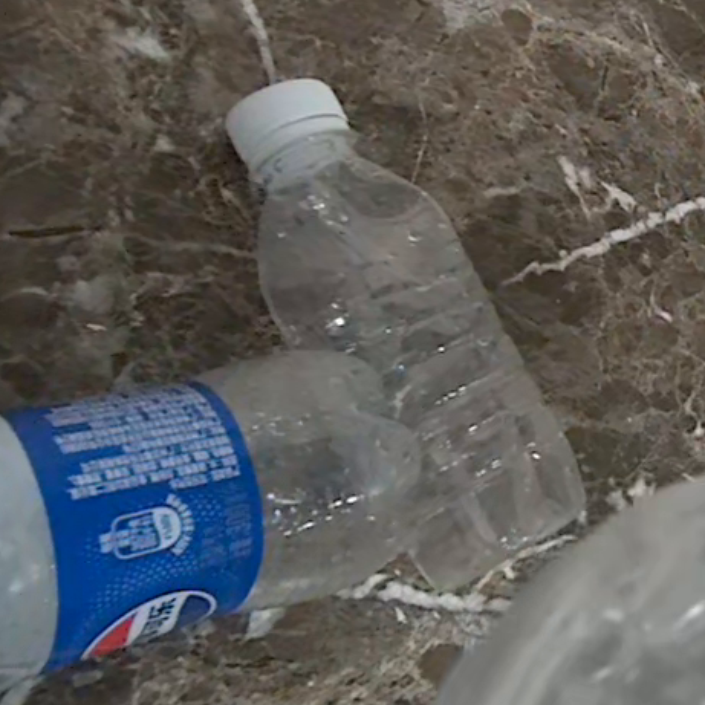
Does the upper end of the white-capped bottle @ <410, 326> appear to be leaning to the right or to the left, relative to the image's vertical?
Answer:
Left
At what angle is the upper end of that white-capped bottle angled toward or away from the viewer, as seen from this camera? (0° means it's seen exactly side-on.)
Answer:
13° away
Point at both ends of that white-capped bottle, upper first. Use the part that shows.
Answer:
<261, 89> and <544, 540>
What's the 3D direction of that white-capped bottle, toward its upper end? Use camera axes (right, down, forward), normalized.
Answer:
[-0.50, -0.84, 0.22]
